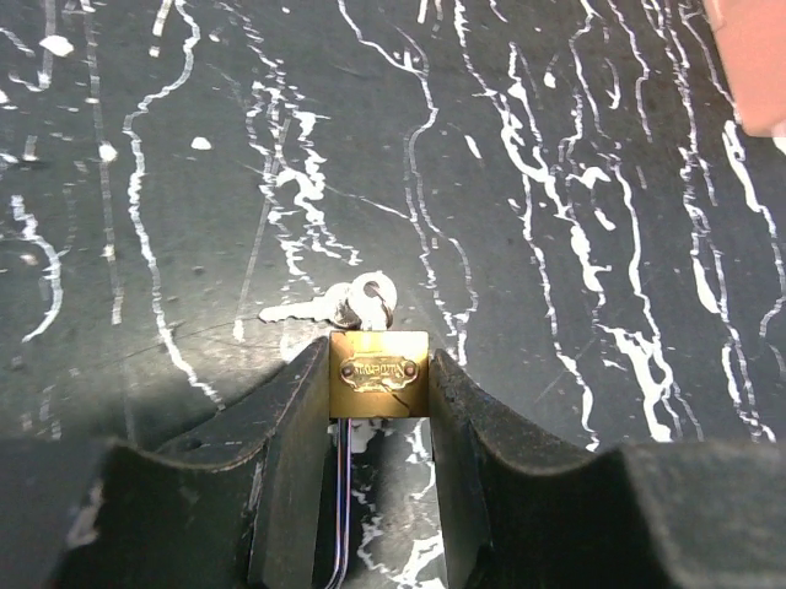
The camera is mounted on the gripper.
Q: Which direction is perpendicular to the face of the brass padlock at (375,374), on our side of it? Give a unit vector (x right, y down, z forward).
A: x=-0.01, y=0.00, z=-1.00
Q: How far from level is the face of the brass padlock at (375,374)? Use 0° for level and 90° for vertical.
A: 26°
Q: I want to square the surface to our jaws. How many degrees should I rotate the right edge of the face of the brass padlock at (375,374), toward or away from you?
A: turn it away from me by 1°
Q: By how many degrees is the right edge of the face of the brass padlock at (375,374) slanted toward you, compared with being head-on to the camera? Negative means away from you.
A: 3
